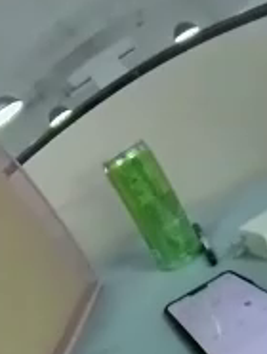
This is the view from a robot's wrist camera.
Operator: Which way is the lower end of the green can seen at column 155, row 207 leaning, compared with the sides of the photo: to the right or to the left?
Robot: To the right.
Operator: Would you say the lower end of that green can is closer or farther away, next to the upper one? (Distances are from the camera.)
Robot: Farther away.
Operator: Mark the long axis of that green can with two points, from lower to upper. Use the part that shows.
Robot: column 184, row 263 and column 121, row 152
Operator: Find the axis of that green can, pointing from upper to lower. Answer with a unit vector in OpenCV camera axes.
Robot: x=0.52, y=0.85, z=0.11
